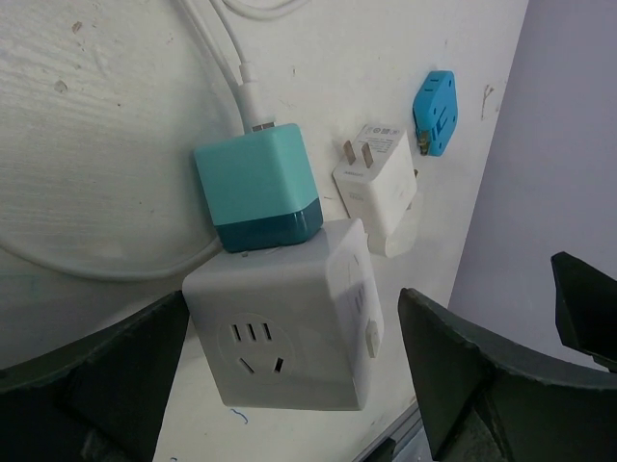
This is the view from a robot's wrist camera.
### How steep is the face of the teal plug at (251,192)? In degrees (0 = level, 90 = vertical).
68 deg

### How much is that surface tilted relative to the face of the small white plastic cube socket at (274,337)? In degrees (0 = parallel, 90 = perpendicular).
2 deg

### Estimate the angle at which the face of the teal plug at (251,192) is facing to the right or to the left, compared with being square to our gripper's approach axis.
To the left by 18 deg

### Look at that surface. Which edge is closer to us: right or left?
The right edge

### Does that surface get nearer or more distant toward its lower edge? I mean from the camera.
More distant

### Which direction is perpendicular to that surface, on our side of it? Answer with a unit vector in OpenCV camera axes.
[-0.28, 0.27, -0.92]

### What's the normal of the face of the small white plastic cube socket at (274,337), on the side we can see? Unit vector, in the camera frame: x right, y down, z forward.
[-0.25, 0.29, -0.92]

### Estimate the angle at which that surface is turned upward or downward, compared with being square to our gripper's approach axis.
Upward by 30 deg

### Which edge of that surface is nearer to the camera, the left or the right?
The right edge

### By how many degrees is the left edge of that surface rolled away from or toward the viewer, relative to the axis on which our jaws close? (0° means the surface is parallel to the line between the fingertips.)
Away from the viewer by 14 deg

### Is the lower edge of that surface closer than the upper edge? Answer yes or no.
No

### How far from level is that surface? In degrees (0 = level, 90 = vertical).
66 deg

